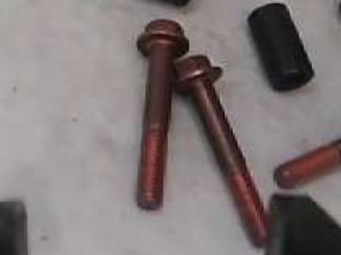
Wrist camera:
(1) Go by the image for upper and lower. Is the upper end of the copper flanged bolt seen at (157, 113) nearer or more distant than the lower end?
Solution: more distant
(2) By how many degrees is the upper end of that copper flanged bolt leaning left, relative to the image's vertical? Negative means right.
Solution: -5
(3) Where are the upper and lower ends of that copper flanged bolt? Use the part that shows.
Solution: (165, 19) and (148, 209)
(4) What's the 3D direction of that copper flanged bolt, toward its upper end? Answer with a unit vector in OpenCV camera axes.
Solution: (0.07, -0.89, 0.45)
